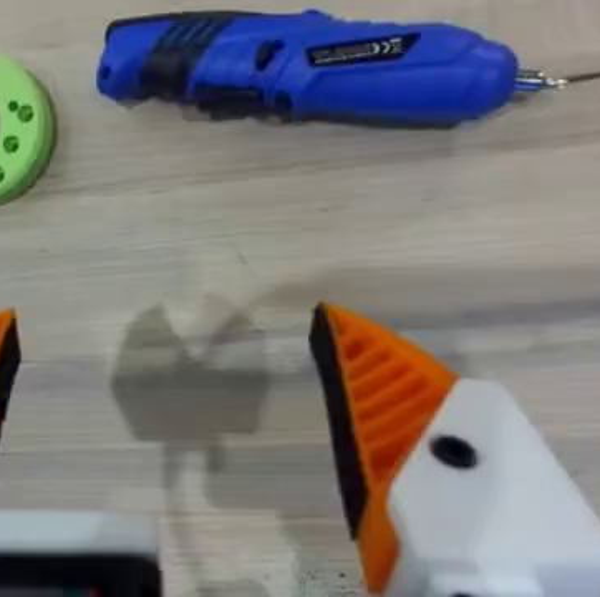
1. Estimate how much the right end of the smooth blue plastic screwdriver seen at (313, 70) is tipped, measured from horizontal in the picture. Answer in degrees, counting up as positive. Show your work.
Ends: right (565, 86); left (97, 57)
Result: -4
